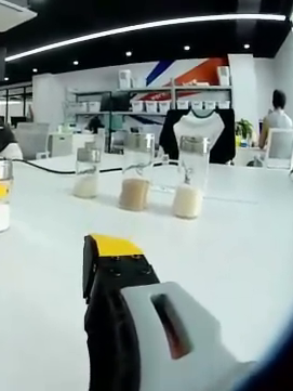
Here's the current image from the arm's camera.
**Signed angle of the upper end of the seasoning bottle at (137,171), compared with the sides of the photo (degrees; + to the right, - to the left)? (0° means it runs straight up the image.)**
7

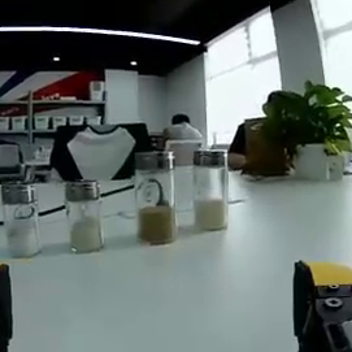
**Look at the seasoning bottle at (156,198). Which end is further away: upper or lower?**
The lower end

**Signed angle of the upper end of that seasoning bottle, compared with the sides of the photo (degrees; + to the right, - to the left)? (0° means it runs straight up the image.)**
-3

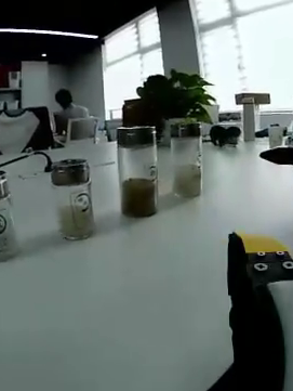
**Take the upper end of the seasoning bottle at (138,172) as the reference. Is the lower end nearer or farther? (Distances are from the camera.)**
Farther

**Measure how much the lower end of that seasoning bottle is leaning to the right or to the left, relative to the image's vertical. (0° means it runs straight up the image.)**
4 degrees to the right

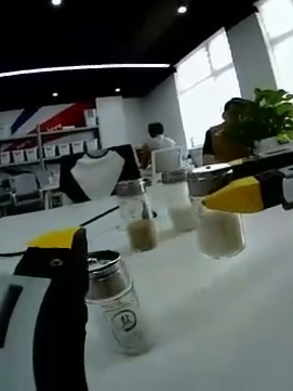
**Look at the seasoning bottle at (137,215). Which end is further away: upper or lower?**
The lower end

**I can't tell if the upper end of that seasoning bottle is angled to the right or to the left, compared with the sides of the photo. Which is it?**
To the left

